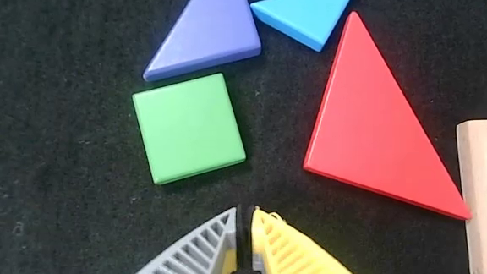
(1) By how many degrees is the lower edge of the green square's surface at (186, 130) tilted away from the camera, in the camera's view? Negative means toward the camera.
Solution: -13
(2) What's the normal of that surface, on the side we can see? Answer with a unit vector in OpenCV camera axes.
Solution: (-0.03, -0.21, -0.98)
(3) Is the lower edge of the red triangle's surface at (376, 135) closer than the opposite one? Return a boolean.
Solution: true
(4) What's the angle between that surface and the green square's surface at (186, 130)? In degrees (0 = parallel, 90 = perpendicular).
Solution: 3 deg
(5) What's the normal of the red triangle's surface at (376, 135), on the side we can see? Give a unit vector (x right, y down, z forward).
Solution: (-0.05, -0.26, -0.96)
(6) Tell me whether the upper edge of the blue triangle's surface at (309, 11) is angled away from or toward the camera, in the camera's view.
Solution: away
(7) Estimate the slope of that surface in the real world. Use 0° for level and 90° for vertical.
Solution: 1 deg
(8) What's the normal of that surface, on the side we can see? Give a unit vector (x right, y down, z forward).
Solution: (-0.05, -0.26, -0.96)
